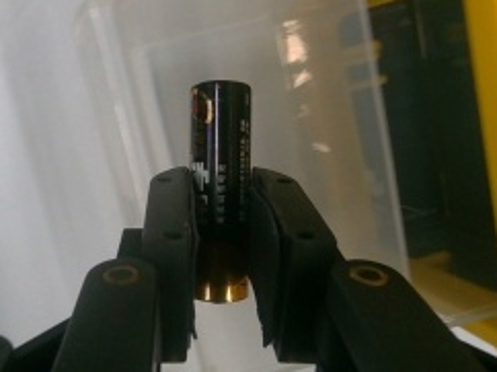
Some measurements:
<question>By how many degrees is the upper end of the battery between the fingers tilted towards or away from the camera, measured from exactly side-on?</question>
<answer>Towards the camera by 3°.</answer>
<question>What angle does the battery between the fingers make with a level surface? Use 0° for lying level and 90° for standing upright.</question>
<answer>5°.</answer>
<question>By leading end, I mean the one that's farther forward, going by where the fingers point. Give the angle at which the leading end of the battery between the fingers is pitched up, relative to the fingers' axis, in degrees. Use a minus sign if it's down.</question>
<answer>75</answer>
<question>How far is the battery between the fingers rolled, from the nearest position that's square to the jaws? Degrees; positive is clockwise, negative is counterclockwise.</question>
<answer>-2</answer>
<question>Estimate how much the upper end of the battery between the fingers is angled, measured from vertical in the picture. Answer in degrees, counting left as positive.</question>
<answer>1</answer>
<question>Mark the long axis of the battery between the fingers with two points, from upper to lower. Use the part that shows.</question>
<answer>column 219, row 80 and column 223, row 301</answer>
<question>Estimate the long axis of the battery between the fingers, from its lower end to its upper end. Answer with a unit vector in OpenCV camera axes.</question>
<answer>x=-0.02, y=-1.00, z=-0.03</answer>
